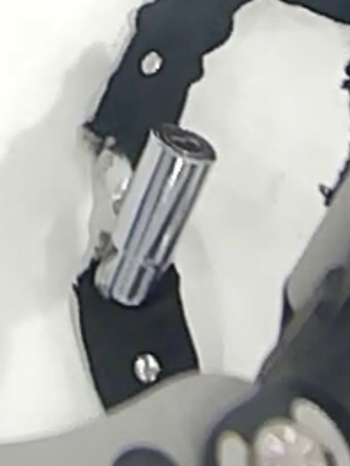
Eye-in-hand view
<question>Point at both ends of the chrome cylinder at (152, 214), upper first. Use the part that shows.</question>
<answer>(185, 129) and (117, 302)</answer>
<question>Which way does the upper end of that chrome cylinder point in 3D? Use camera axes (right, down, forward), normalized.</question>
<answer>[0.37, -0.83, -0.42]</answer>
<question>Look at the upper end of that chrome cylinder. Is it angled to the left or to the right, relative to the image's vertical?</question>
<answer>To the right.</answer>
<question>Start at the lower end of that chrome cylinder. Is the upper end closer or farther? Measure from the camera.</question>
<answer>Closer.</answer>
